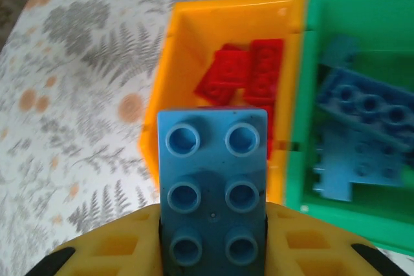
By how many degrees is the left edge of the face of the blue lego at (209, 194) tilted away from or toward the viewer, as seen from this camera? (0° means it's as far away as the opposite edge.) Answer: Away by 1 degree.
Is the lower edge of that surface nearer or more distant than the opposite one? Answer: More distant.
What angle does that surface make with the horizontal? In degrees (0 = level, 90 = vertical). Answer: 27 degrees.
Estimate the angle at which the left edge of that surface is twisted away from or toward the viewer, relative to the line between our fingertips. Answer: Away by 1 degree.
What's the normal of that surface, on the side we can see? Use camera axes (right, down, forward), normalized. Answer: [-0.03, 0.12, -0.99]
